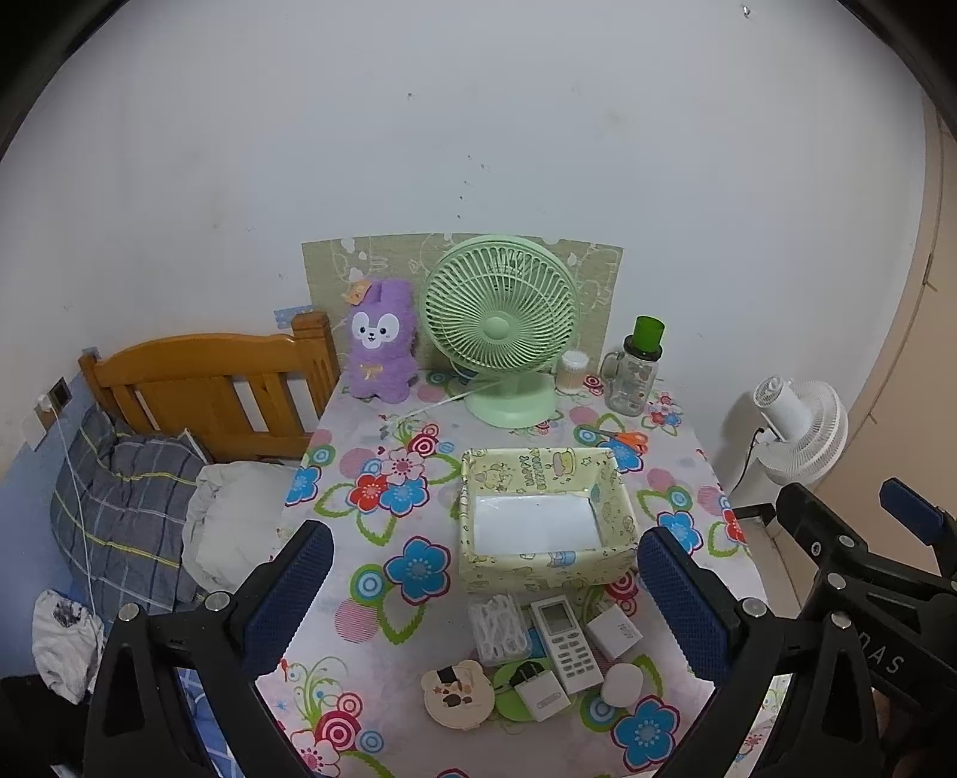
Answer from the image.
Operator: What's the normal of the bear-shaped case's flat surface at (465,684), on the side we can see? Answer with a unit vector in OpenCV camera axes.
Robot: x=-0.11, y=-0.79, z=-0.60
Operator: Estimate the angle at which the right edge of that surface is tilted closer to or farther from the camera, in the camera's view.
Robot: Closer by 8°
